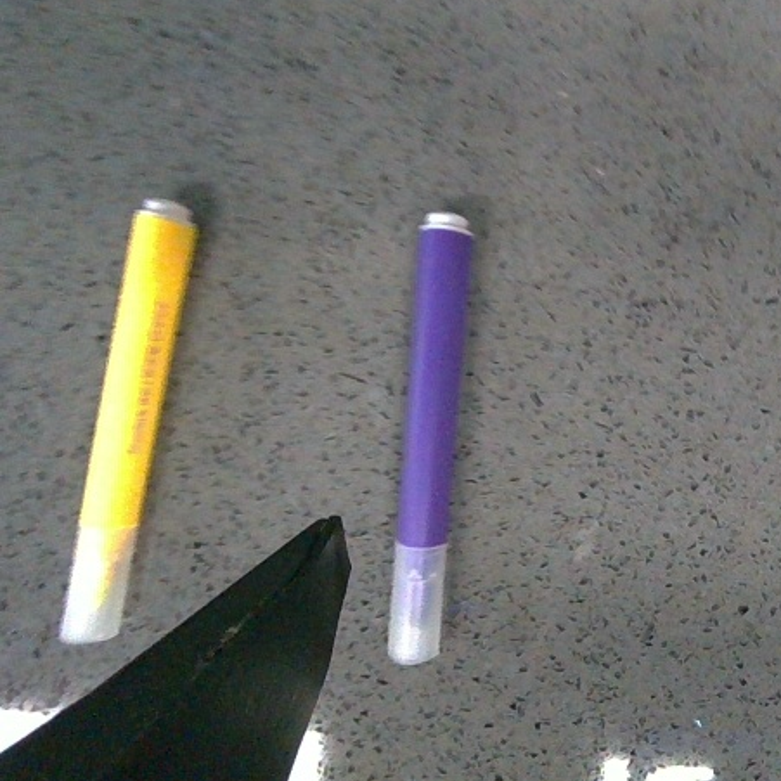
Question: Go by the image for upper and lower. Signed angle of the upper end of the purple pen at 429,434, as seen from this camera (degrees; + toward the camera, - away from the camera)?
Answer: 4

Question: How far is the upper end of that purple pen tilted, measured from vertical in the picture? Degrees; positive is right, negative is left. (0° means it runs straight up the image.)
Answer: 4

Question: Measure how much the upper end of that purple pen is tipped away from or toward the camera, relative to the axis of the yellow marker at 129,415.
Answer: away by 4 deg

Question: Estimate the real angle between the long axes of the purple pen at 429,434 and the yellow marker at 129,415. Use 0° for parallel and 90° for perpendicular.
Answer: 9 deg

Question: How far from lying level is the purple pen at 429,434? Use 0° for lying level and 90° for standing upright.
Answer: 1 deg

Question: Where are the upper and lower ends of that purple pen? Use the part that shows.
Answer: 445,213 and 413,664

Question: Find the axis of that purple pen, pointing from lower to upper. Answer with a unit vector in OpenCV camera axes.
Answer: (0.07, -1.00, 0.00)

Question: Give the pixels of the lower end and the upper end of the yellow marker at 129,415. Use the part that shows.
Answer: 87,643 and 169,201

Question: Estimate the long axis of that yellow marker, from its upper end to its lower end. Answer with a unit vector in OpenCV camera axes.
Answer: (-0.20, 0.98, 0.08)

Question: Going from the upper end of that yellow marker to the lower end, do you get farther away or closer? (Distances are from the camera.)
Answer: farther away

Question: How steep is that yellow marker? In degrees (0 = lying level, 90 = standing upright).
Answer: 3 deg

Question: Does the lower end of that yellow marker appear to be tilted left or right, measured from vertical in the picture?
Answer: left

